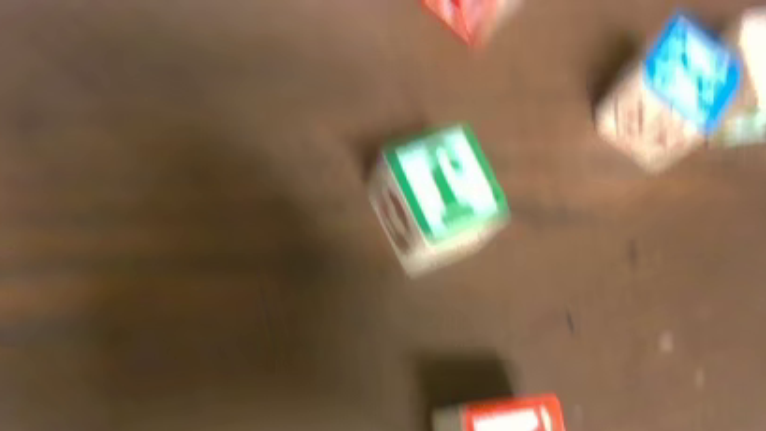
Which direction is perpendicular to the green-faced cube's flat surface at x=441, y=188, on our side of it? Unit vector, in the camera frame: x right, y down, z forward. x=0.19, y=-0.37, z=-0.91
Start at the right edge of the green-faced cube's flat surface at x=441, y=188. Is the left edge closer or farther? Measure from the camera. Closer.
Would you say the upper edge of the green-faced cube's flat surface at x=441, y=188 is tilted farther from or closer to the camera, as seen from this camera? Farther from the camera.
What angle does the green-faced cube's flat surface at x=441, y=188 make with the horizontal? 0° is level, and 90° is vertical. 1°.
